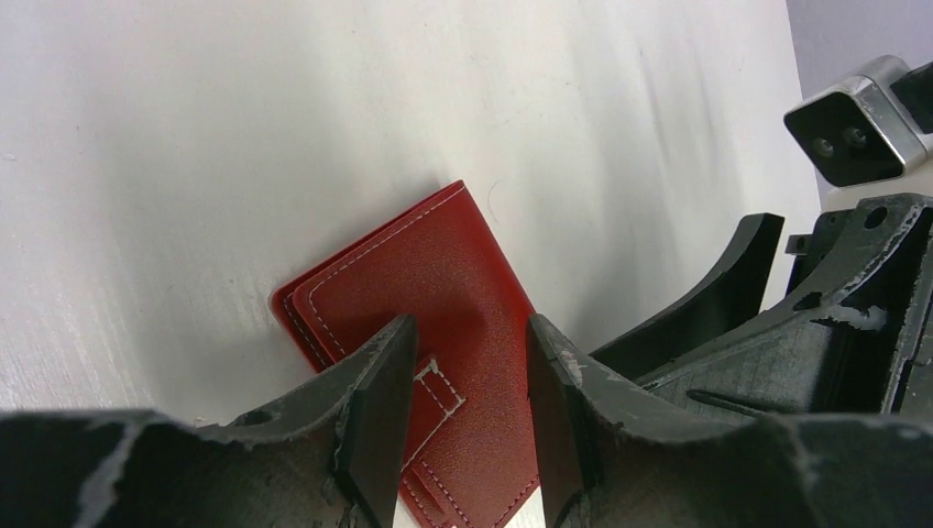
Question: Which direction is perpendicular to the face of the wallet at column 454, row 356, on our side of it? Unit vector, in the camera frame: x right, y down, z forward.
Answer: x=0.49, y=-0.09, z=-0.87

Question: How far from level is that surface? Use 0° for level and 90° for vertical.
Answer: 8 degrees

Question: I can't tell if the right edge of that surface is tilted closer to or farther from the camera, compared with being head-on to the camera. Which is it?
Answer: Farther

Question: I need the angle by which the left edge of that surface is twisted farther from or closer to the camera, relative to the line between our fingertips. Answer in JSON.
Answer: {"direction": "closer", "degrees": 30}

